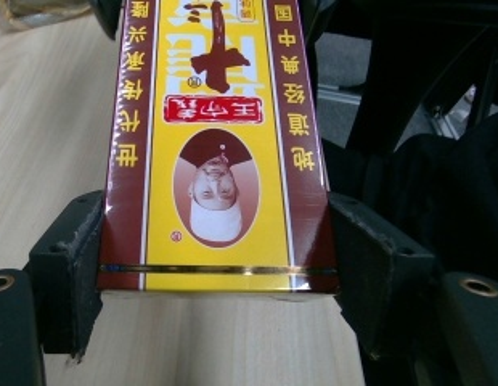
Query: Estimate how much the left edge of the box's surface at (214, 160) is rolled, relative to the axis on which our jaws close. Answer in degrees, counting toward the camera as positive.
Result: 0
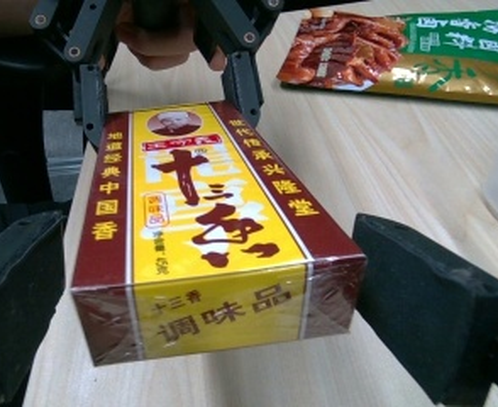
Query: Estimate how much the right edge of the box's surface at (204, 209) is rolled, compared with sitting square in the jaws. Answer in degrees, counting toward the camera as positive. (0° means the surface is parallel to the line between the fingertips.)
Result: 4
